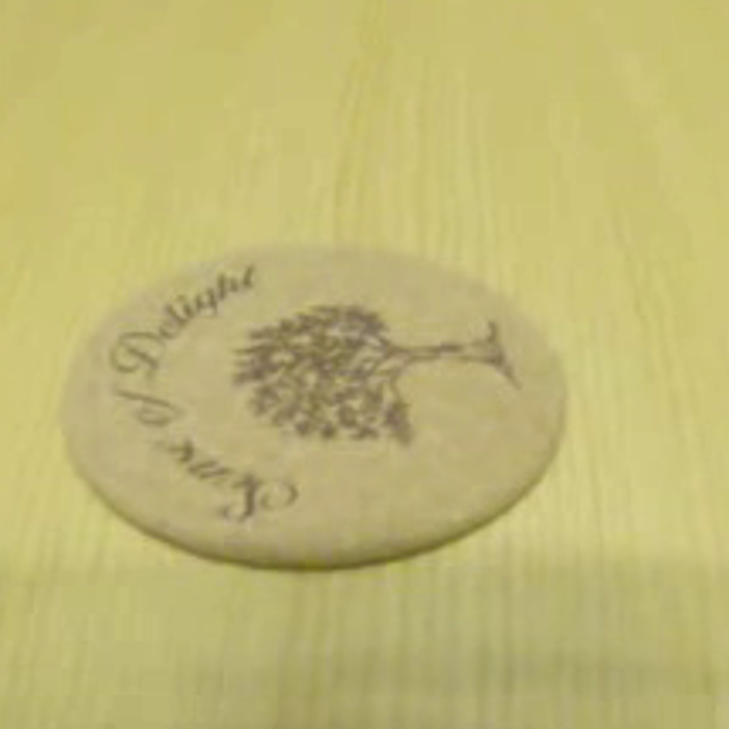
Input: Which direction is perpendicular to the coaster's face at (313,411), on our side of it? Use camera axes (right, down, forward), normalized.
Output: (0.02, -0.72, -0.69)
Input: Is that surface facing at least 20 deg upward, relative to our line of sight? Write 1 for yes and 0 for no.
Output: 1
